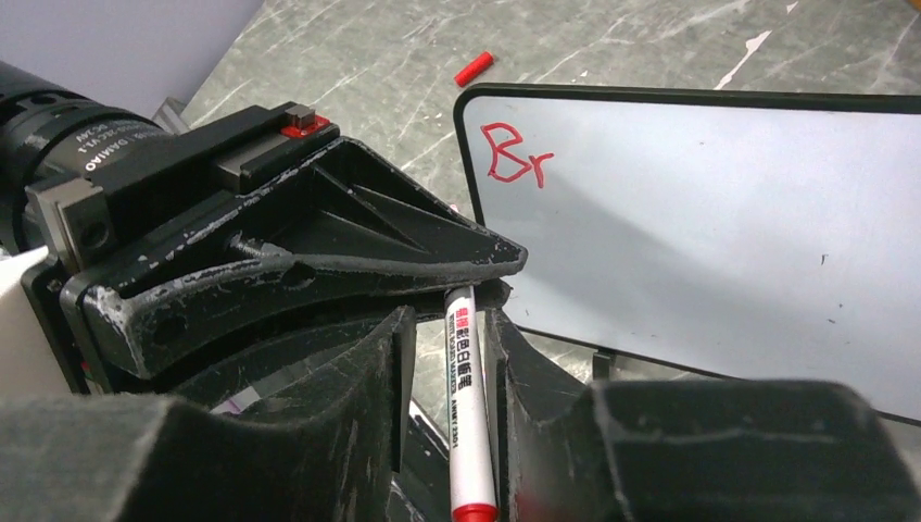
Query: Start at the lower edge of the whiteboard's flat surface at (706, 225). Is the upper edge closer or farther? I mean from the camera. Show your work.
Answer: Normal (right, down, forward): x=-0.40, y=0.71, z=-0.58
Result: Closer
